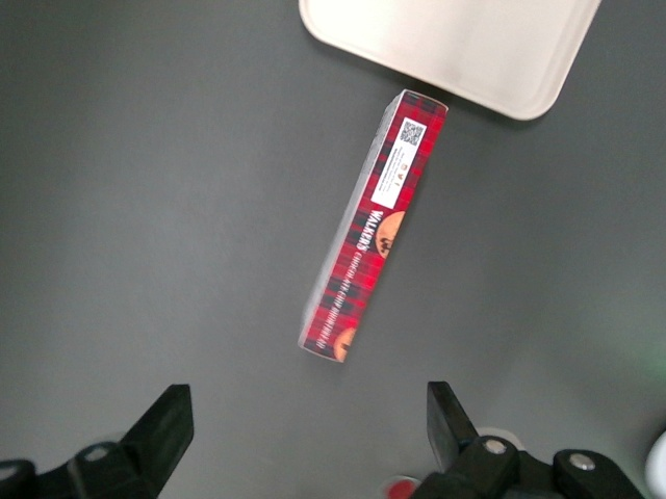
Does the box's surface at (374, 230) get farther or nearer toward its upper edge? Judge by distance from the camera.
Nearer

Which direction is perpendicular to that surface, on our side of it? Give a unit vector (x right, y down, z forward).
x=0.03, y=0.20, z=-0.98

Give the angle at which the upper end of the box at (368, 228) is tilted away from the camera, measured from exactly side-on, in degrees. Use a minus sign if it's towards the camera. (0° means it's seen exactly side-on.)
-6

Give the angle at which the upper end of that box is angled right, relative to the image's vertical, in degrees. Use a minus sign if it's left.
23

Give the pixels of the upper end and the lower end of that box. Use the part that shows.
(424, 96) and (315, 354)

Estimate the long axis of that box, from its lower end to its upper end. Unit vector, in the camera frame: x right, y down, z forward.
x=0.37, y=-0.91, z=-0.18

